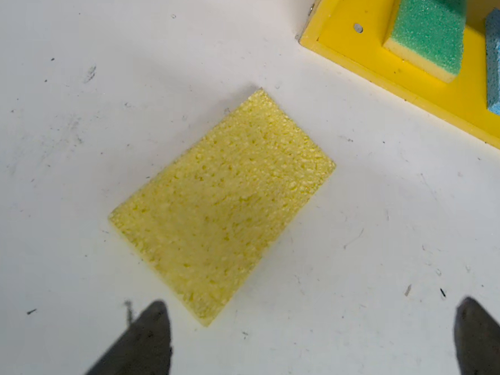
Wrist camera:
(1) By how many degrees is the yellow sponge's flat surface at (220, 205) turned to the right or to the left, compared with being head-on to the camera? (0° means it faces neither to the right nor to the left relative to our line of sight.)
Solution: 9 degrees right
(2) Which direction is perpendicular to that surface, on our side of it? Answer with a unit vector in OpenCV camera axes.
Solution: [0.22, -0.28, -0.93]
